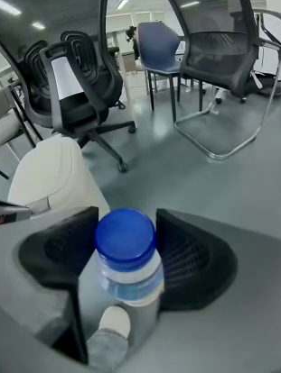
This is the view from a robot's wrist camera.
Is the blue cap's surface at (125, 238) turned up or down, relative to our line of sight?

up

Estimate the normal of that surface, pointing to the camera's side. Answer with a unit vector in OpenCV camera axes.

(-0.04, -0.50, -0.86)

